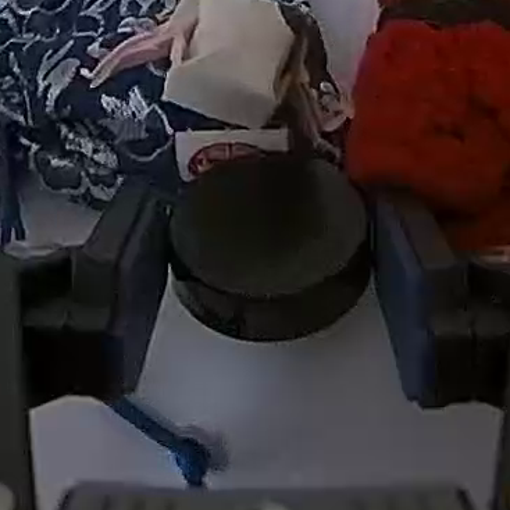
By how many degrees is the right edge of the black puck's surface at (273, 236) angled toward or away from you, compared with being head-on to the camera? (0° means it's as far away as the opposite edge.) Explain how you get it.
Normal (right, down, forward): x=-0.10, y=-0.65, z=-0.76
Result: toward me by 6 degrees

